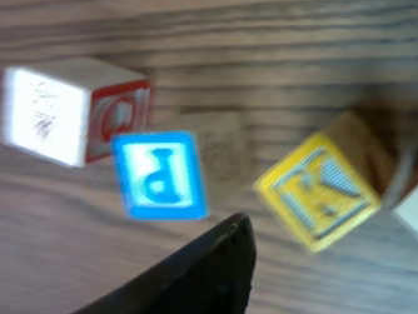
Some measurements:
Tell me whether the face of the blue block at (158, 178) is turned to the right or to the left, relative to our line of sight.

Left.

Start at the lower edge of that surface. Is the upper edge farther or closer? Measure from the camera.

Closer.

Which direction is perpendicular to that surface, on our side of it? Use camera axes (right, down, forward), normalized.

(-0.56, 0.31, -0.77)

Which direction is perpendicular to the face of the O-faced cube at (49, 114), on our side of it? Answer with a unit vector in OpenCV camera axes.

(-0.57, 0.31, -0.76)

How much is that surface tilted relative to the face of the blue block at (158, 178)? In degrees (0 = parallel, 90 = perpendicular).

1 degree.

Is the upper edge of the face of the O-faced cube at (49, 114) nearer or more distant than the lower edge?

Nearer.

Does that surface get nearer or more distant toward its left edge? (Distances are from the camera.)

More distant.

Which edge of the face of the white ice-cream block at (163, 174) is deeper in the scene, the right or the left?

Left.

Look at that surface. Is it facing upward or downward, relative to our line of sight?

Down.

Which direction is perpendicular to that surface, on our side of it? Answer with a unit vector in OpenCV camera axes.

(-0.56, 0.31, -0.77)

